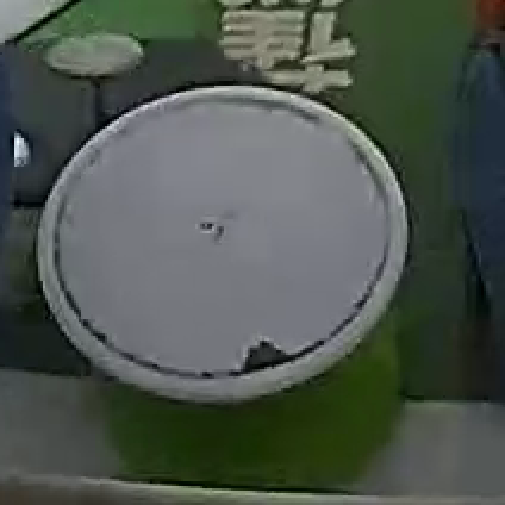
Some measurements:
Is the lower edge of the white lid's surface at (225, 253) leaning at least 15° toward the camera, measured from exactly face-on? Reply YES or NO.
YES
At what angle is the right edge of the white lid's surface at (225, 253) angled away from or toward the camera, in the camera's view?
Toward by 6°
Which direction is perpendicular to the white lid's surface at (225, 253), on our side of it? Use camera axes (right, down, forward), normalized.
x=-0.08, y=-0.46, z=-0.88
